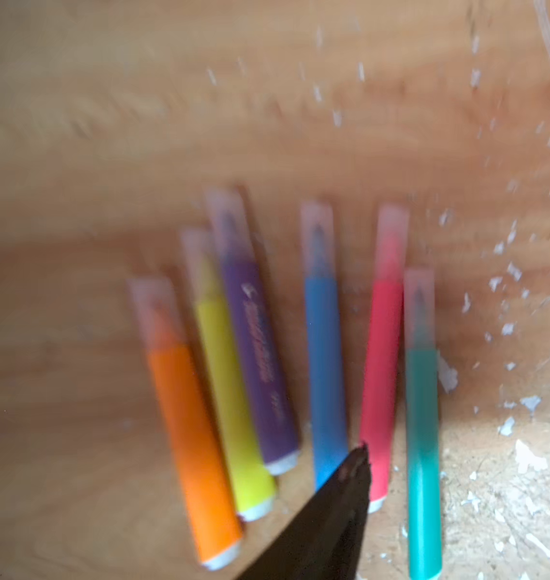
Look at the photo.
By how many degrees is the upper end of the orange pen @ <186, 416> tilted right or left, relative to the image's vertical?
left by 15°

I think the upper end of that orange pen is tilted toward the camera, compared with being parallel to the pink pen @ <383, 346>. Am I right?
no

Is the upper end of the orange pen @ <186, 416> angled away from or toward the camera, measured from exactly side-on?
away from the camera

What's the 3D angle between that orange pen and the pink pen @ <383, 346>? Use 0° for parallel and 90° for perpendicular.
27°

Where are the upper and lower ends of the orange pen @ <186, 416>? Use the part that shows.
<147, 276> and <226, 564>

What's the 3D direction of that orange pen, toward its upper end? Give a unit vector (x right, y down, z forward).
x=-0.29, y=-0.90, z=0.33

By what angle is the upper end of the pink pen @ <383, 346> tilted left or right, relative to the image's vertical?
right by 4°

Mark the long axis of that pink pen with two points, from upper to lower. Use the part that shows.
<393, 205> and <372, 512>

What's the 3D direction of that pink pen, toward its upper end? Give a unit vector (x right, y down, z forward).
x=0.10, y=-0.99, z=0.07

